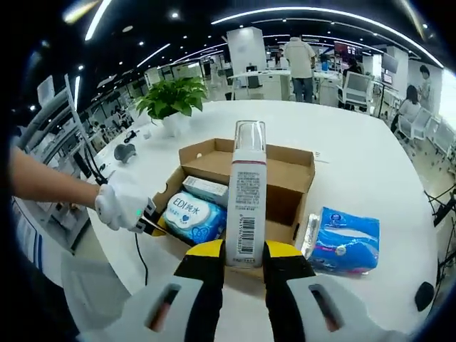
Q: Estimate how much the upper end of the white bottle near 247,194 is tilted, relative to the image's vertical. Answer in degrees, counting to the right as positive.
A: 3
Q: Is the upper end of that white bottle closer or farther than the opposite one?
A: farther
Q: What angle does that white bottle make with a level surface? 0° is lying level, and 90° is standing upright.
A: 31 deg
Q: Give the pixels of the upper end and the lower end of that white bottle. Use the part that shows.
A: 250,120 and 242,267
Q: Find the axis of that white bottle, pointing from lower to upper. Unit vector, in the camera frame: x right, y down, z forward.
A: [0.08, -0.96, 0.28]
